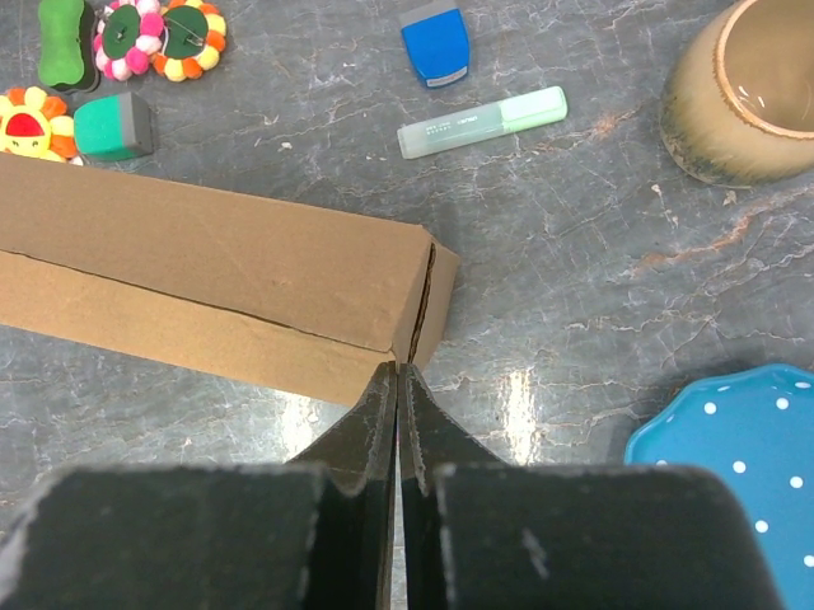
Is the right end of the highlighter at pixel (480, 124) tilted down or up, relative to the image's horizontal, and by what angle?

14° up

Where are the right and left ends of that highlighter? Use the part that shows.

(566, 102) and (399, 145)

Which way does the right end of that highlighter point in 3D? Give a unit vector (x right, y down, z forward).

x=0.97, y=-0.21, z=-0.13

